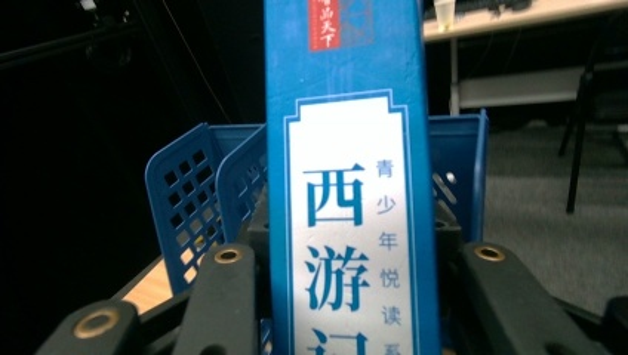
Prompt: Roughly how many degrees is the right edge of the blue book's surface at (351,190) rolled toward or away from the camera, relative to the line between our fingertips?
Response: toward the camera by 13 deg

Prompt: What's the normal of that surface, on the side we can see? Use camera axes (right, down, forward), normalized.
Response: (-0.21, -0.02, -0.98)

